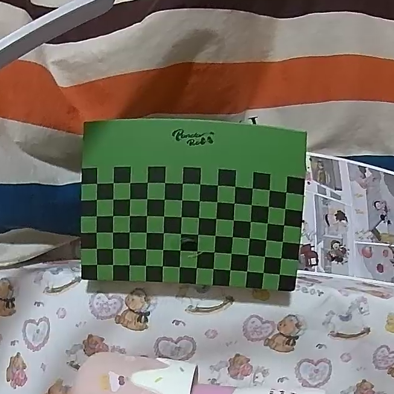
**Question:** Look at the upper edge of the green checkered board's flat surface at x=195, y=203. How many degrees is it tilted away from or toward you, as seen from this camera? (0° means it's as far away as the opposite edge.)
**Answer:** away by 1 degree

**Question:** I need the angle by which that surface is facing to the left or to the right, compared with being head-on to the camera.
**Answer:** 0 degrees

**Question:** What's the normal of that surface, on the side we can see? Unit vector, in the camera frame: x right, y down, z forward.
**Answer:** [0.01, -0.03, -1.00]

